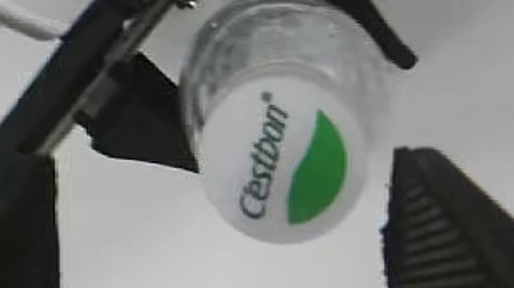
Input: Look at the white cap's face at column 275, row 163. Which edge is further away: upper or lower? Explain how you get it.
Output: Normal (right, down, forward): [-0.04, 0.17, -0.99]
Result: lower
